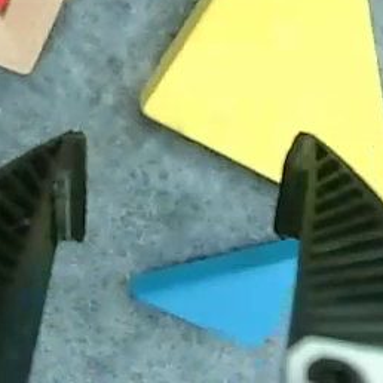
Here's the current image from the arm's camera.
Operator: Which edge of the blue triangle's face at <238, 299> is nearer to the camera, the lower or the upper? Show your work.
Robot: Normal (right, down, forward): x=0.01, y=0.58, z=-0.82
Result: The upper edge.
